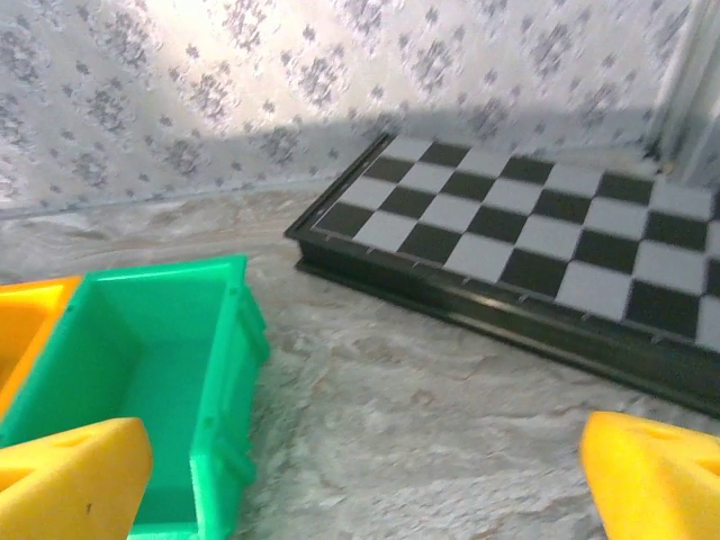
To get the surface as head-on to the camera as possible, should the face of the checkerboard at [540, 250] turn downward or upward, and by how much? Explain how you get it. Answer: Normal (right, down, forward): x=-0.14, y=-0.69, z=-0.71
Result: turn it down by 47°
